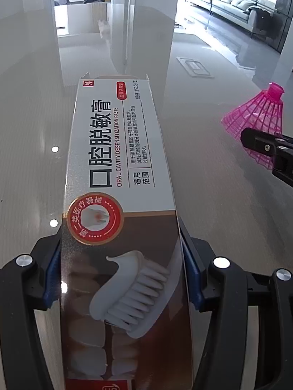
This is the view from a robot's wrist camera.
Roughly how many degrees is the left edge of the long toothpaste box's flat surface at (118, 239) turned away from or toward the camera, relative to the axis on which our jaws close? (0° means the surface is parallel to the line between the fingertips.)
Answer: 1° toward.
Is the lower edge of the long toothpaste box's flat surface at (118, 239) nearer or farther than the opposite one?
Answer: Nearer.
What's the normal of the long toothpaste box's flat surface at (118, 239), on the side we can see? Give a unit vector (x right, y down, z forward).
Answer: [0.13, -0.43, -0.89]
